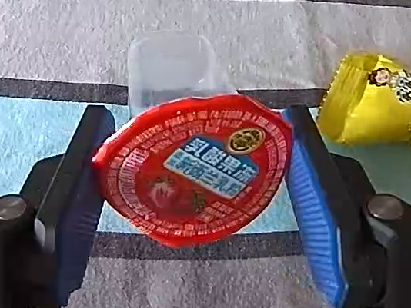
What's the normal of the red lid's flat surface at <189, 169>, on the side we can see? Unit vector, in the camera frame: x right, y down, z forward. x=0.19, y=0.62, z=-0.76
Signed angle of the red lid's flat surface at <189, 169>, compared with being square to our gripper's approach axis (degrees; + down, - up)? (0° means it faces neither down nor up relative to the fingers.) 5
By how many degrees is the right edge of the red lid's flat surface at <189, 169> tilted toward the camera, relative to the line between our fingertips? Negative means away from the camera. -10
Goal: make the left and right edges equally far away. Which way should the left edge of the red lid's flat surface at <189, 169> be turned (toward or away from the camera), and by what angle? turn it away from the camera by 12°
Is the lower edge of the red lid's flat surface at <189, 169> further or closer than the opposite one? further
